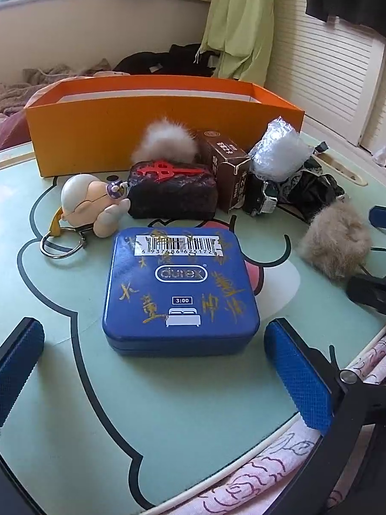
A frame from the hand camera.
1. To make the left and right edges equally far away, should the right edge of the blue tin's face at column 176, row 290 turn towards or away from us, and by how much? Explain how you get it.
Normal (right, down, forward): (0.12, -0.62, -0.78)
Result: Turn it 5 deg towards us
